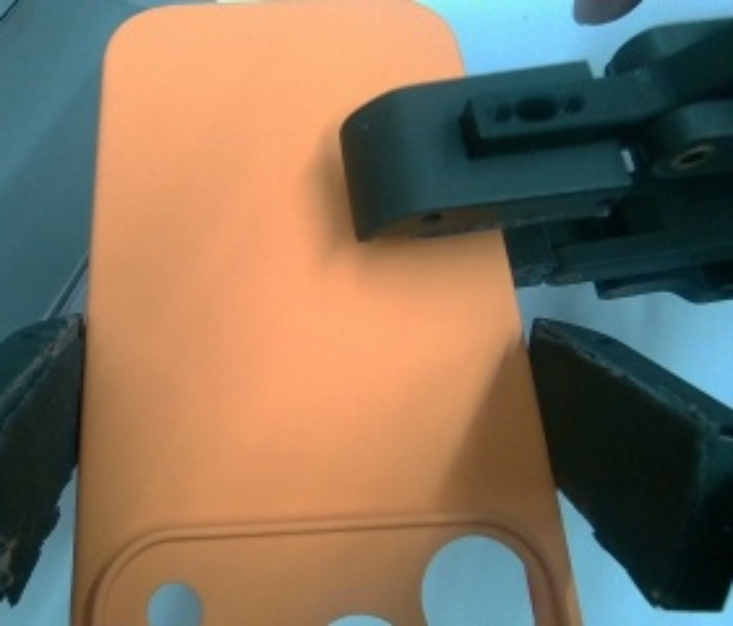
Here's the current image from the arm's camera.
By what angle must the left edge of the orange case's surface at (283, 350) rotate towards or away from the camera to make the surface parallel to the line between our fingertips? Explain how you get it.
Normal (right, down, forward): (0.16, -0.31, -0.94)
Line between the fingertips: (0.98, 0.00, 0.19)
Result: Turn it towards the camera by 1 deg

